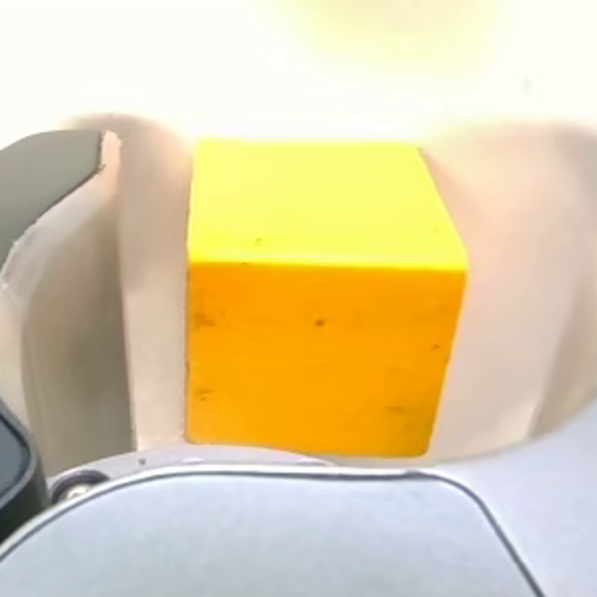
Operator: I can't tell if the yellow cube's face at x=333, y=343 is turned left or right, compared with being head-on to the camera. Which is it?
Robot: right
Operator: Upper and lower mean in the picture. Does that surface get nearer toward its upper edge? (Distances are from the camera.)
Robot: yep
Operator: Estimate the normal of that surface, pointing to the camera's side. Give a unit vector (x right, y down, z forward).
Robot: [0.09, 0.50, -0.86]
